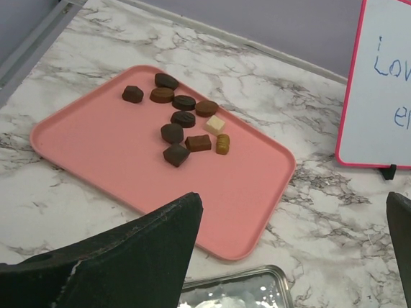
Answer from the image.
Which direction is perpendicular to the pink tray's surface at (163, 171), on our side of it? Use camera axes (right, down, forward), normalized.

x=0.19, y=-0.57, z=-0.80

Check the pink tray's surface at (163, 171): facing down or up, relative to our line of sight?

Up

